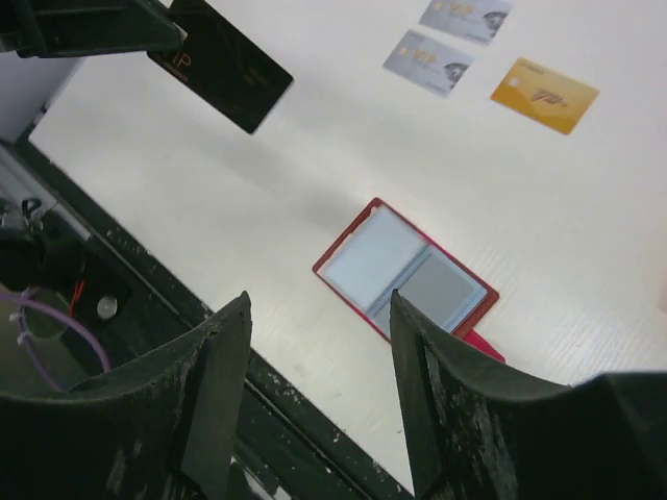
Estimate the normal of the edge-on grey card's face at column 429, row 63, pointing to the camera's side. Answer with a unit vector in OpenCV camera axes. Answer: [-0.29, -0.20, -0.94]
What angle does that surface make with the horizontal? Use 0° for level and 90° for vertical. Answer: 0°
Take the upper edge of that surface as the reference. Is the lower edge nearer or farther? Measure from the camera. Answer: Nearer
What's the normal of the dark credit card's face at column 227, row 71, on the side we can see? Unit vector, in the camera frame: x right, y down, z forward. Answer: [-0.03, 0.52, -0.85]
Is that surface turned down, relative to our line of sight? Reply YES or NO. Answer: YES
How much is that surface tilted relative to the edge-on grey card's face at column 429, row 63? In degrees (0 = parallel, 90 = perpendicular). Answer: 45°
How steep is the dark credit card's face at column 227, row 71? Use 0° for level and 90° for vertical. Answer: 45°
